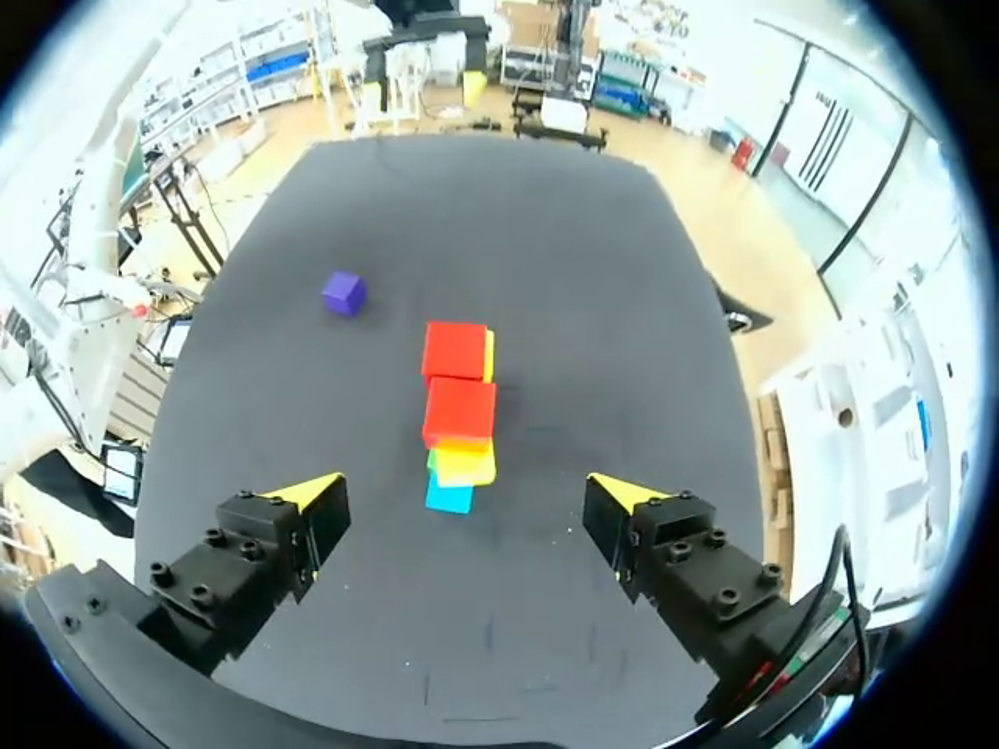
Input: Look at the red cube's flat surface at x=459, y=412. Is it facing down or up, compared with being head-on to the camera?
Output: Up.
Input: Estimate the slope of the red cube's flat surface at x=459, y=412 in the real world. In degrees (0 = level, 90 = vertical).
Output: 1 deg.
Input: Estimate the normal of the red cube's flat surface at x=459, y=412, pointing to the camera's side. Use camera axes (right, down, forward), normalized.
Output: (0.12, -0.41, -0.90)
